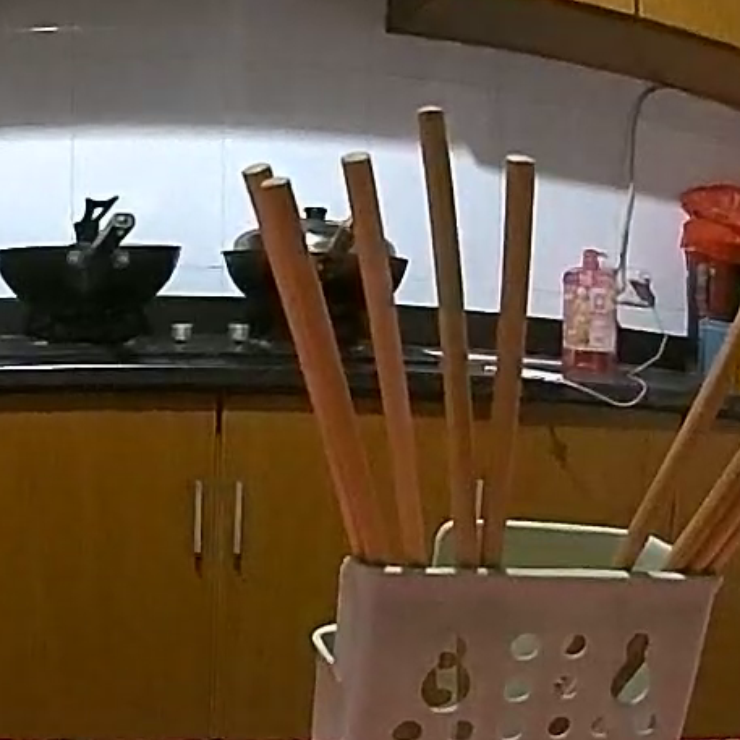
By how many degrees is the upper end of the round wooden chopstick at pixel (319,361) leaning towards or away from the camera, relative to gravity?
towards the camera by 24°
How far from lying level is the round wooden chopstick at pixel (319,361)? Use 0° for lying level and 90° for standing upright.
61°
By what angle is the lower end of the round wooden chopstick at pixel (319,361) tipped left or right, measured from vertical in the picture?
right by 15°
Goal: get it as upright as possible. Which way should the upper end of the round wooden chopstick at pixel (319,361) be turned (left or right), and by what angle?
turn it right by 17°
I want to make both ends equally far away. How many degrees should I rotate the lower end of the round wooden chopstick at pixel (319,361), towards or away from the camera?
turn it towards the camera by 28°
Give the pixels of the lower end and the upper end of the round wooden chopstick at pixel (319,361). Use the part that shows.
(369,561) and (262,164)
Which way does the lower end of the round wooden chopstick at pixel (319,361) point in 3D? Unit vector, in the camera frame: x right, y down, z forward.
x=0.19, y=0.87, z=0.46
